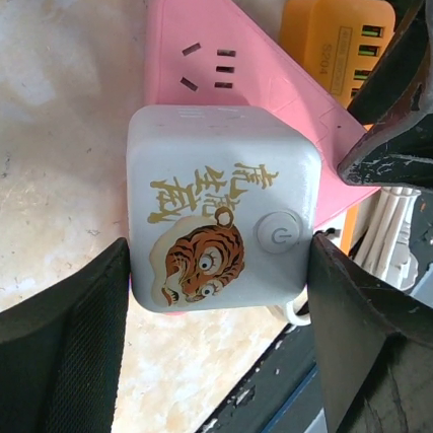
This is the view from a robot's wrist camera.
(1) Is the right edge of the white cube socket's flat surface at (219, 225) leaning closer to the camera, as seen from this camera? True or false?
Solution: false
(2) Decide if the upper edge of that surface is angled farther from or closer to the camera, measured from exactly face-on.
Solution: closer
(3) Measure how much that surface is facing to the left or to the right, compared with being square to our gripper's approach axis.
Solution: right by 12°
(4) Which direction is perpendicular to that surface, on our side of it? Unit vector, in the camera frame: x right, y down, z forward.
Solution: (0.17, 0.41, -0.89)
